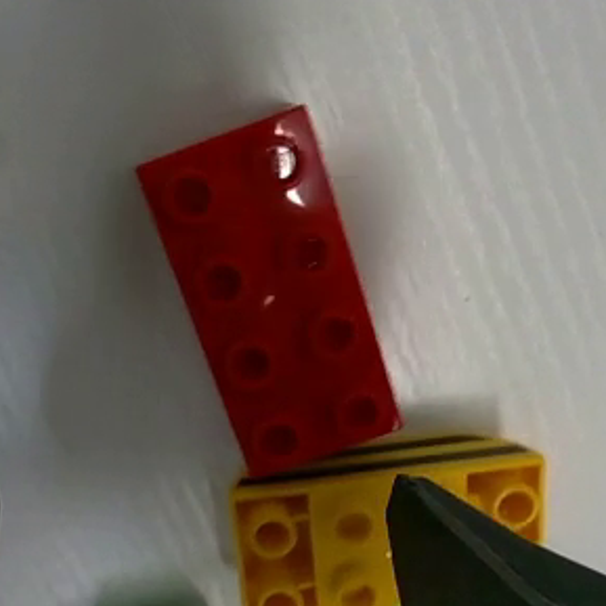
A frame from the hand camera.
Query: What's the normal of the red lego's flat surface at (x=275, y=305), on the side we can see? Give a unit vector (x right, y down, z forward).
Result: x=0.15, y=0.22, z=-0.96
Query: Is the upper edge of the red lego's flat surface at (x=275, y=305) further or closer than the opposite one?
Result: Closer.
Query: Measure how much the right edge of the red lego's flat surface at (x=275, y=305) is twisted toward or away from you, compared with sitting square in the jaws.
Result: Away by 2°.
